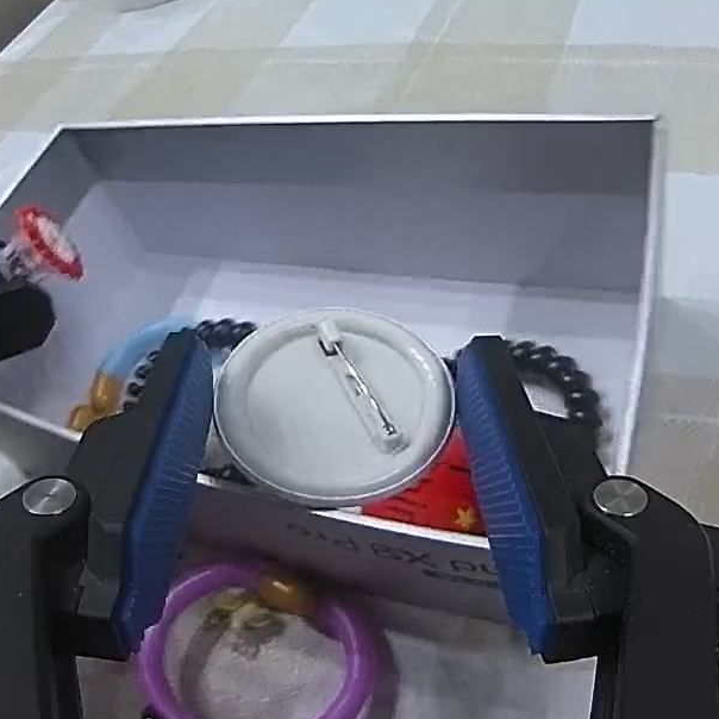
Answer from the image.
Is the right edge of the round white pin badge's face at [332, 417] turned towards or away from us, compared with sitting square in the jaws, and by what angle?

Towards by 1°.

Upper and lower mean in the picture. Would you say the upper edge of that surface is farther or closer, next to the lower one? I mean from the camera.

Farther.

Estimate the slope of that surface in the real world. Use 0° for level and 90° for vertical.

21°.

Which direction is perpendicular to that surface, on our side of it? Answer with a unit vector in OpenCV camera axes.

x=0.02, y=-0.38, z=-0.93

